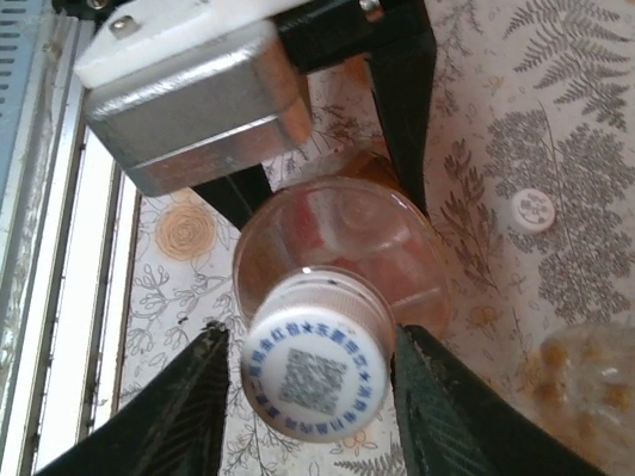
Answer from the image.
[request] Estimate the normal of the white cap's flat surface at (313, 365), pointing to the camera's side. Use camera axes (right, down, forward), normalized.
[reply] (-0.15, 0.35, -0.92)
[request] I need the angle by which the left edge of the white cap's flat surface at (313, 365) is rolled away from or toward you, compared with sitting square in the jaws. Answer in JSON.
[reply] {"direction": "away", "degrees": 10}
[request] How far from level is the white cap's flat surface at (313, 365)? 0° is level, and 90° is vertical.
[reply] 35 deg
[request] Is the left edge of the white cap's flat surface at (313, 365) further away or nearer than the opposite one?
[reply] further away
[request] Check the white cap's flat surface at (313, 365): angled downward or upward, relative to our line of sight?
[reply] down
